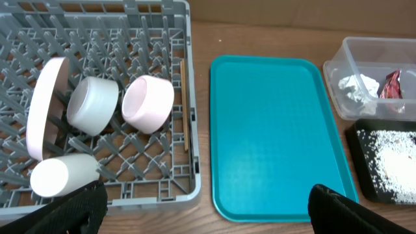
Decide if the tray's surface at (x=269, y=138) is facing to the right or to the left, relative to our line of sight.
Right.
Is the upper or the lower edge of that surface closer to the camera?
Lower.
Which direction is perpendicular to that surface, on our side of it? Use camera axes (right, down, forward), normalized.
[0.07, -0.45, -0.89]
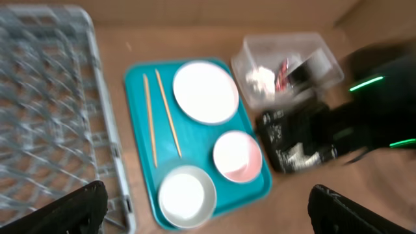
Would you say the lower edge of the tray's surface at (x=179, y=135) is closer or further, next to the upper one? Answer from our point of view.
Closer.
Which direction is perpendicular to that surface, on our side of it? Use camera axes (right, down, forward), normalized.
[0.30, -0.39, -0.87]
